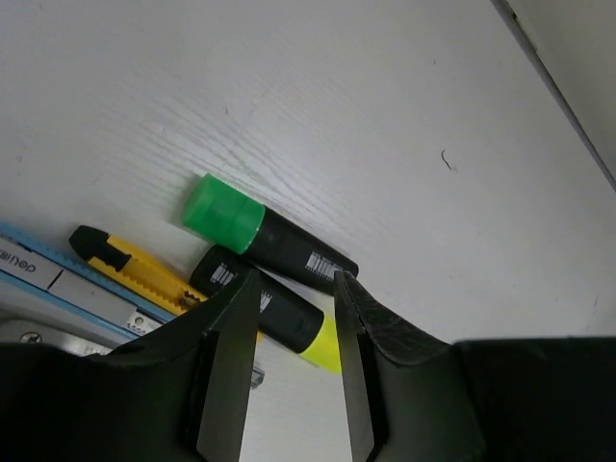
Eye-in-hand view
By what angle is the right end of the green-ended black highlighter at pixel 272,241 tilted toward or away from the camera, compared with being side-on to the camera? 31° away.
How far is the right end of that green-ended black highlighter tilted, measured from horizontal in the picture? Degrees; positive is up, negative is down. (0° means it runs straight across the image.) -27
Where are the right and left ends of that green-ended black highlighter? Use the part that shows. 352,283 and 188,198
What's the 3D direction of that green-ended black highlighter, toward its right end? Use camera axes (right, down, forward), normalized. [0.72, 0.42, 0.55]
